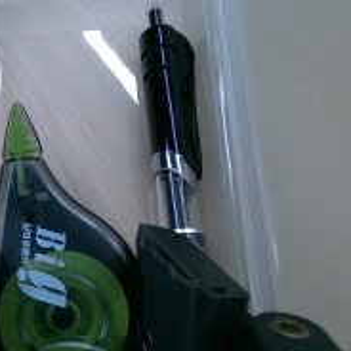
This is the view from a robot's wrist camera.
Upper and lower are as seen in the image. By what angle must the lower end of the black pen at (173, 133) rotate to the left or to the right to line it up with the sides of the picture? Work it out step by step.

Ends: lower (182, 248); upper (163, 6)
Result: Turn it 5° to the left

